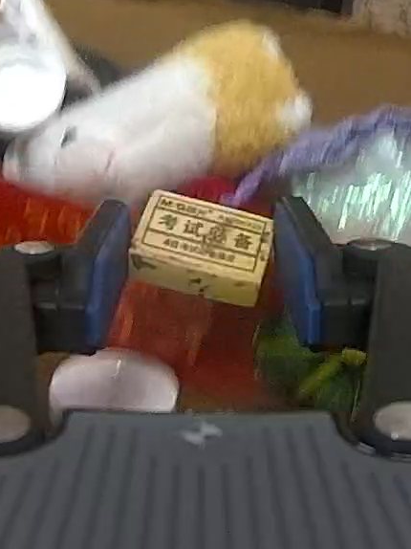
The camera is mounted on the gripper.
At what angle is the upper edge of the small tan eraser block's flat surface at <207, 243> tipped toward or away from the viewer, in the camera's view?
39° away
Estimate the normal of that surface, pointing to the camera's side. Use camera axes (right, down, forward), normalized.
(0.09, -0.59, -0.80)
